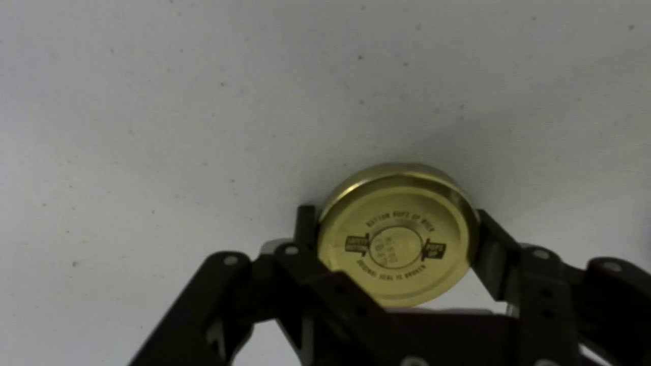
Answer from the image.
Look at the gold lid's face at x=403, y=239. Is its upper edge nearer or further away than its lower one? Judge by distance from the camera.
nearer

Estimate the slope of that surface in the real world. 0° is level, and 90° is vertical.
5 degrees

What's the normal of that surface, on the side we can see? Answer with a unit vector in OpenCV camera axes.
[-0.02, 0.43, -0.90]

